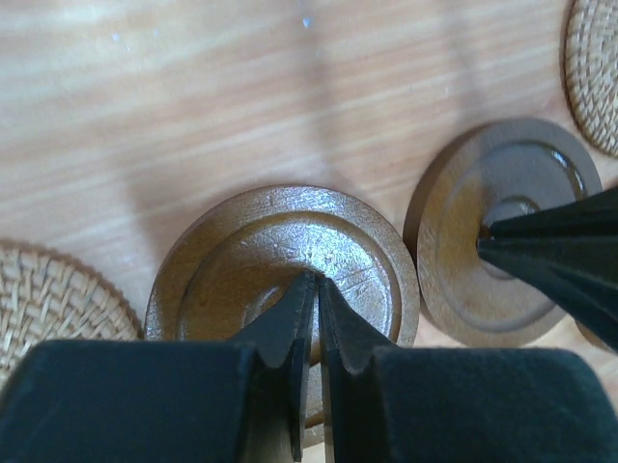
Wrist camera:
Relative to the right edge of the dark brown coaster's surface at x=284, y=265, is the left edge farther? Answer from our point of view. no
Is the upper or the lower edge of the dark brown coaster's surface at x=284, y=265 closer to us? the upper edge
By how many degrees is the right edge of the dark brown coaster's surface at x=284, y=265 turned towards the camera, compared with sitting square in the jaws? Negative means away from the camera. -17
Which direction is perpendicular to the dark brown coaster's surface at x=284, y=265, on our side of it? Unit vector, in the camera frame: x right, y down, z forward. [0.27, 0.17, -0.95]
